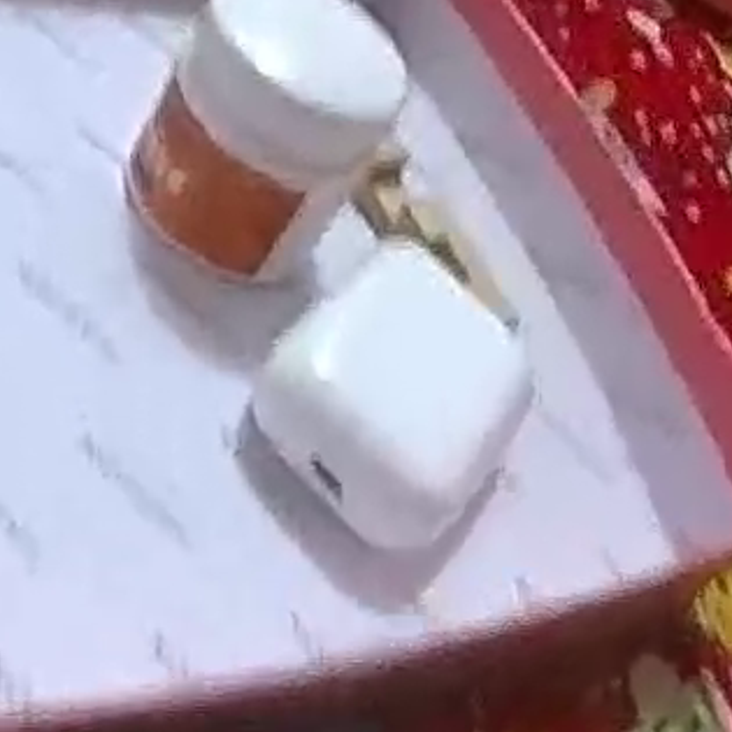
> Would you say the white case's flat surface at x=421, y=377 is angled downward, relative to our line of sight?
Nope.
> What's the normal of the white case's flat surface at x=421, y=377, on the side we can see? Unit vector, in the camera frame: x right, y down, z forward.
x=0.51, y=-0.54, z=-0.68
